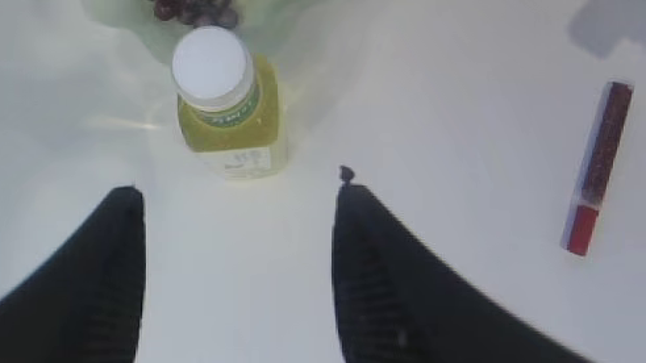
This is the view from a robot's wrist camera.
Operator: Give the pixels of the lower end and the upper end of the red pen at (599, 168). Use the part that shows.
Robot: (574, 253) and (623, 83)
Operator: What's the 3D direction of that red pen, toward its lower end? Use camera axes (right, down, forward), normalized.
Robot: [-0.37, 0.92, -0.12]
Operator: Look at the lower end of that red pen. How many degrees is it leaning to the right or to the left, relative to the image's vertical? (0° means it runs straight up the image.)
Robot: 16° left
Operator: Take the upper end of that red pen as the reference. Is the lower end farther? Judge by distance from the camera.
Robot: No
